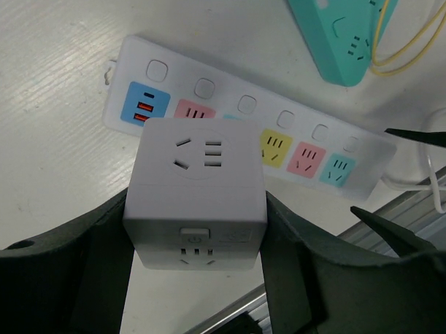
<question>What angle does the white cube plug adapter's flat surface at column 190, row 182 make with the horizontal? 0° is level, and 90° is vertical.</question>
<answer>60°</answer>
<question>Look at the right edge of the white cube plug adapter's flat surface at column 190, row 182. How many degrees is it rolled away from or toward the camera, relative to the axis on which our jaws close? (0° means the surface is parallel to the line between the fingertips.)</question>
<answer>0°</answer>
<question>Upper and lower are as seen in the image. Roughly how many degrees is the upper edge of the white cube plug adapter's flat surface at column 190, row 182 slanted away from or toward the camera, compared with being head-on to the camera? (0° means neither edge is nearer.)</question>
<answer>away from the camera by 33°</answer>
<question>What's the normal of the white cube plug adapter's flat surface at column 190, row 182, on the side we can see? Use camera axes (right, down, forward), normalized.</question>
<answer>x=0.04, y=-0.58, z=-0.81</answer>
